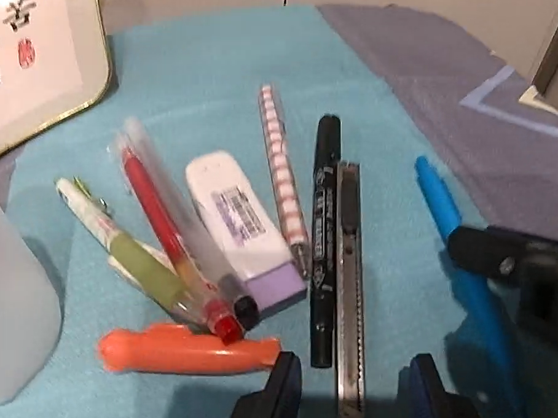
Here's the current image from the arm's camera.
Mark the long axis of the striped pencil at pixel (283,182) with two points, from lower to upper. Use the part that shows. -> (305,280) and (265,84)
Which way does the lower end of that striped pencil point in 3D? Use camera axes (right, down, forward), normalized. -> [0.15, 0.75, -0.64]
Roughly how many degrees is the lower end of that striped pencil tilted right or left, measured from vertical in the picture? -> 12° right
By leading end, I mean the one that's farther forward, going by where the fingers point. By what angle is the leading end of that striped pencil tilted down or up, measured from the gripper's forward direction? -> 45° up
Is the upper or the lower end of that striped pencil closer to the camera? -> the lower end
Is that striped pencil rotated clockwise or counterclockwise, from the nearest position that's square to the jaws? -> counterclockwise
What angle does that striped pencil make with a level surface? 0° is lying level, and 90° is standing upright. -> 1°
